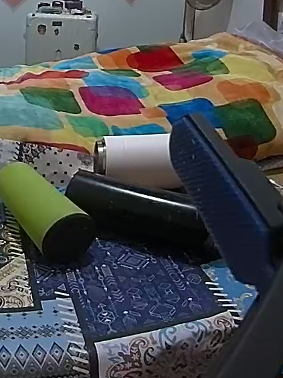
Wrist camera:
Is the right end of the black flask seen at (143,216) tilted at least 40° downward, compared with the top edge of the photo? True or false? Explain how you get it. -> Ends: right (221,240); left (66,187)
Result: false
